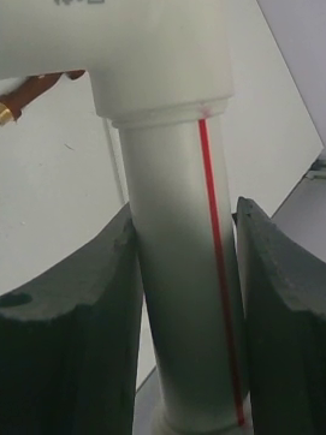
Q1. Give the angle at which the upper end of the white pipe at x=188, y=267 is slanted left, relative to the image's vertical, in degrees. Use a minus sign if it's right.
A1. 8

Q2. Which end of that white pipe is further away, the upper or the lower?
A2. lower

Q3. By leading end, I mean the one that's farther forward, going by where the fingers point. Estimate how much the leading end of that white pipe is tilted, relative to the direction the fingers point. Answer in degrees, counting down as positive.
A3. -45

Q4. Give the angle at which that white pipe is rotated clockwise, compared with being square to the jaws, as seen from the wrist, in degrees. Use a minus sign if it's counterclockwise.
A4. -10

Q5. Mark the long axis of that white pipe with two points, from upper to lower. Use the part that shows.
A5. x=168, y=123 and x=211, y=431

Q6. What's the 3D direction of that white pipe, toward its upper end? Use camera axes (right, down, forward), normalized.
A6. (-0.14, -0.96, -0.22)

